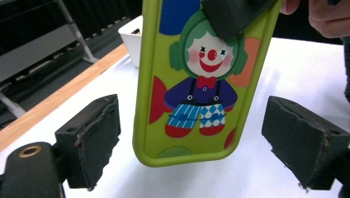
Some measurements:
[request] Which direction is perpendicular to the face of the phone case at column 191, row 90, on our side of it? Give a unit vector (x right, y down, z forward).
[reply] [0.32, 0.36, -0.88]
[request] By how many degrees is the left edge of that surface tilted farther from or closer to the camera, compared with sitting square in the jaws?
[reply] 18° closer
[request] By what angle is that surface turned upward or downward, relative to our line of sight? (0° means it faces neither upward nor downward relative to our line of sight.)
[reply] 20° down
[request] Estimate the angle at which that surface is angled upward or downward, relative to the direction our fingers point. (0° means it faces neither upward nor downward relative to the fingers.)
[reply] 5° down
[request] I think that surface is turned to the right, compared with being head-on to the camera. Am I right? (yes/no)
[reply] Yes
